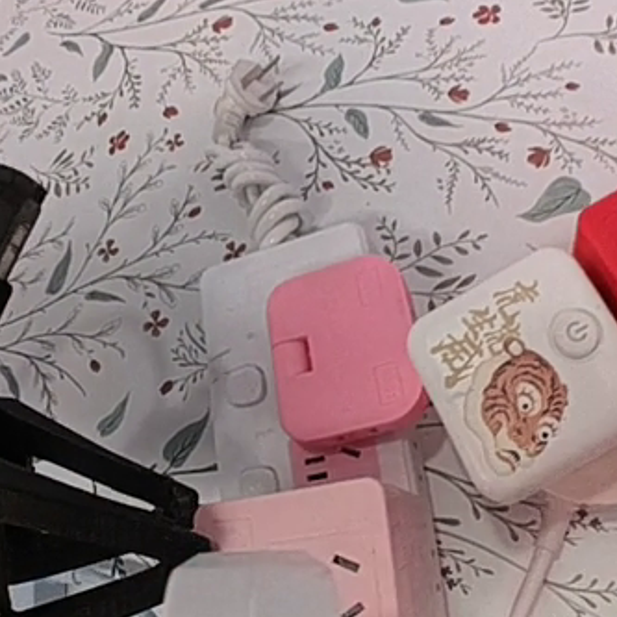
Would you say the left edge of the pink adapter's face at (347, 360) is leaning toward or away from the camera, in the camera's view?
away
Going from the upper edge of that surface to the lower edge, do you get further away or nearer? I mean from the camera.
nearer
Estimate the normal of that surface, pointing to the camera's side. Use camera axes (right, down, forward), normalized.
[-0.40, -0.35, -0.85]
